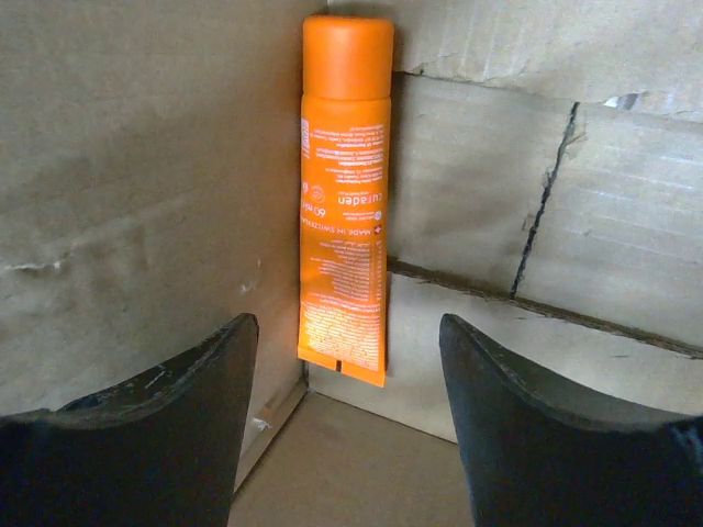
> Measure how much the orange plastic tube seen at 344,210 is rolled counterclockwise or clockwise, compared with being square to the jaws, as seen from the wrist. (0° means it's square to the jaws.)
3° clockwise.
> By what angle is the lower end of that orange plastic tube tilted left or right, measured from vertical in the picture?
1° left.
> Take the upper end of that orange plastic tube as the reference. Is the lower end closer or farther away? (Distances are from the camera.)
Farther away.
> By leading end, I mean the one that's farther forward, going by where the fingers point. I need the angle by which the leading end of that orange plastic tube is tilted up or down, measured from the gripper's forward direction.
71° up.
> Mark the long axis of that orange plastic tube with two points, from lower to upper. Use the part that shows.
340,385 and 348,16
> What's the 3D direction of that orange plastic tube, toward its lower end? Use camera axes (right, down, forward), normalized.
x=-0.03, y=0.86, z=0.50
